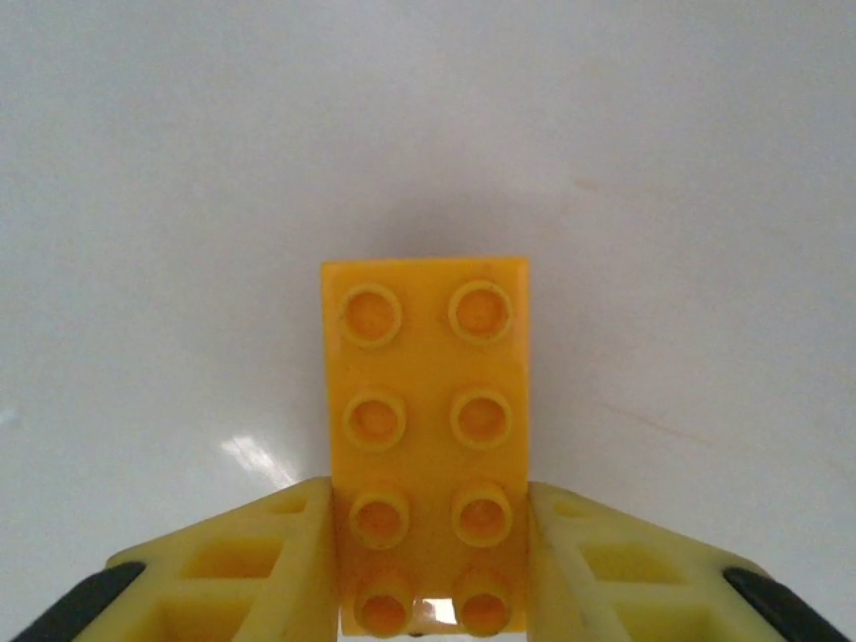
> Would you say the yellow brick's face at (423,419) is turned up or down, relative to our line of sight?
down
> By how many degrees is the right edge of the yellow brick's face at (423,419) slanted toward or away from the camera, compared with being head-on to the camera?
toward the camera by 1 degree
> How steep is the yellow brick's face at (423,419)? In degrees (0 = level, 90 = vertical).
1 degree
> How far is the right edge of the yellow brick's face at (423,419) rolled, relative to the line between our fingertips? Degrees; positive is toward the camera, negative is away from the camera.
0
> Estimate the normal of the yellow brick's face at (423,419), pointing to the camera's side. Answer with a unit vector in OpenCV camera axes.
[-0.01, 0.12, -0.99]
